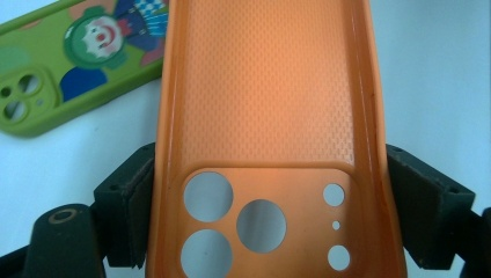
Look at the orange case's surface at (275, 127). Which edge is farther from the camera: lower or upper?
The upper edge

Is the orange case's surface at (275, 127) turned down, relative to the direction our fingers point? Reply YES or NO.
NO

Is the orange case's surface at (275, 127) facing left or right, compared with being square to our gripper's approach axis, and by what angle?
2 degrees right

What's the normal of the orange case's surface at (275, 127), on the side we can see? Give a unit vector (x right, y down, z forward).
x=0.03, y=-0.21, z=-0.98

